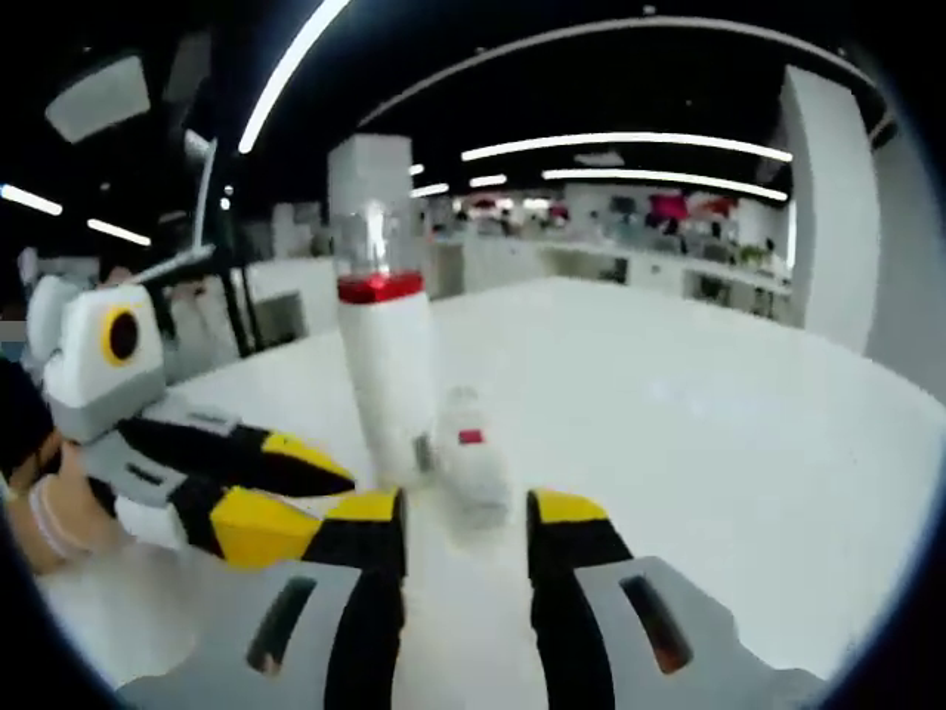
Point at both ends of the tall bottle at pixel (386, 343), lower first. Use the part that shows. (412, 485) and (372, 200)
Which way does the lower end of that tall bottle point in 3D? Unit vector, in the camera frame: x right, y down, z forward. (0.06, 0.95, 0.30)
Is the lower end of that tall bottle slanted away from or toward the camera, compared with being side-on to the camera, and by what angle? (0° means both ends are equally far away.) Away from the camera by 17°
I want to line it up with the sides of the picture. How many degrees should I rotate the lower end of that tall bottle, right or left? Turn it left by 8°
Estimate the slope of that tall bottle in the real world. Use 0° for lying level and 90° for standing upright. 84°
